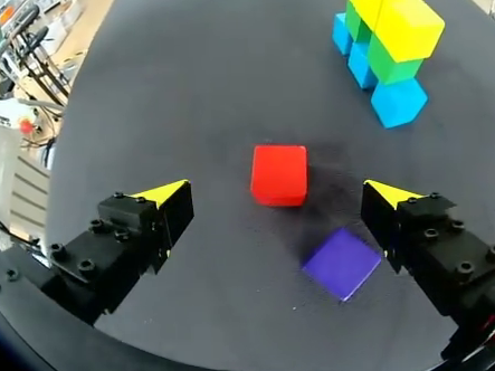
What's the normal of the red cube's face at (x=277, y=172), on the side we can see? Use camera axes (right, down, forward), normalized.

x=-0.17, y=-0.27, z=-0.95

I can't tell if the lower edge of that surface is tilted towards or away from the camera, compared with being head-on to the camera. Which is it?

towards

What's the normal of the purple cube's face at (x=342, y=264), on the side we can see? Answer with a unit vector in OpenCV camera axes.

x=-0.17, y=-0.28, z=-0.95

